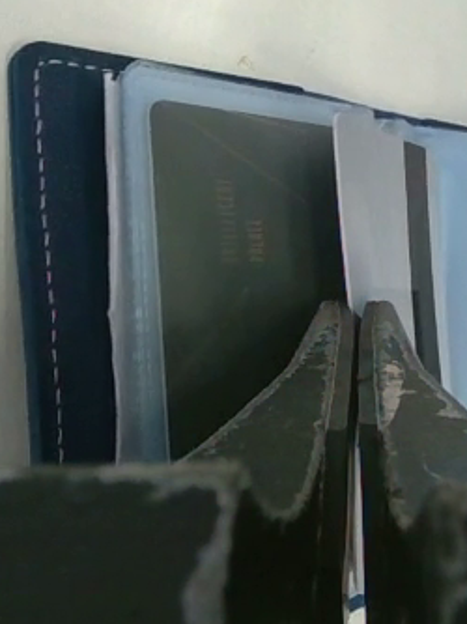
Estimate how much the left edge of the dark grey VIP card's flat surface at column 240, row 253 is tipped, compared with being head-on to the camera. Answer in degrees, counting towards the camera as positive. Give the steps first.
Normal (right, down, forward): x=0.60, y=-0.03, z=-0.80
Result: 38
